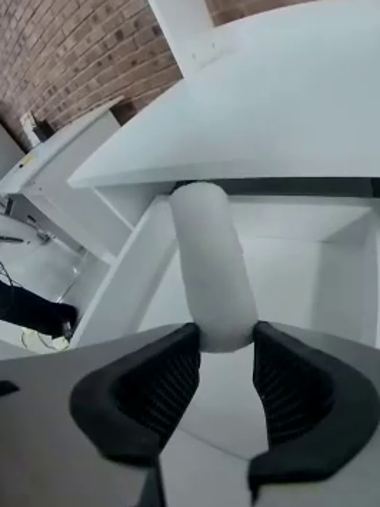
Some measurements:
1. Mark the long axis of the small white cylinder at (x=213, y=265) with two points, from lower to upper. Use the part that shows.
(x=230, y=352) and (x=199, y=182)
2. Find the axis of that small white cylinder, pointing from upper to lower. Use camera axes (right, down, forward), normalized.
x=0.16, y=0.98, z=-0.07
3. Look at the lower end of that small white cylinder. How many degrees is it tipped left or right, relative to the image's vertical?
Right by 10°.
